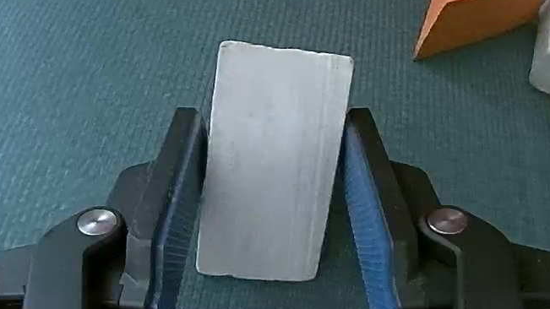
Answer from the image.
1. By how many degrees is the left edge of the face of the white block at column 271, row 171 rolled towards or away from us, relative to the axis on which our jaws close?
3° towards us
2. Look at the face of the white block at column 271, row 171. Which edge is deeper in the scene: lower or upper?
The lower edge
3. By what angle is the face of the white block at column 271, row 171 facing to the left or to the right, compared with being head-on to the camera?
4° to the right
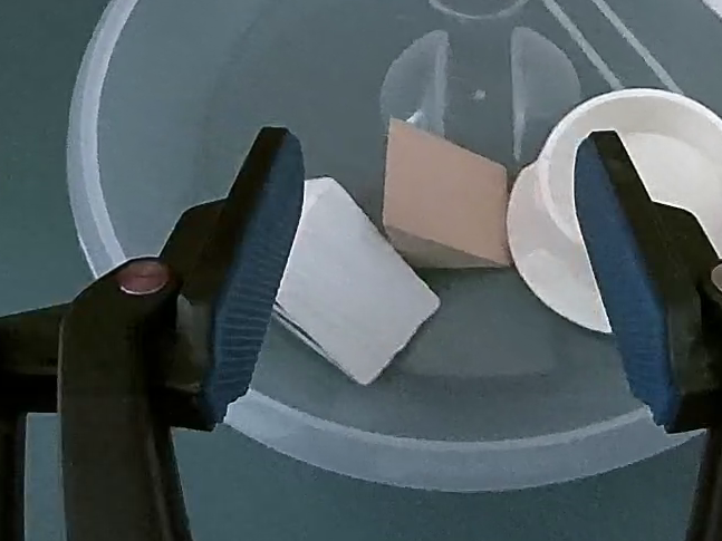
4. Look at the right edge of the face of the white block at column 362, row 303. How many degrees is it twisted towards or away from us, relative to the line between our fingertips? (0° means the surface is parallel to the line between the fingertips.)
27° away from us
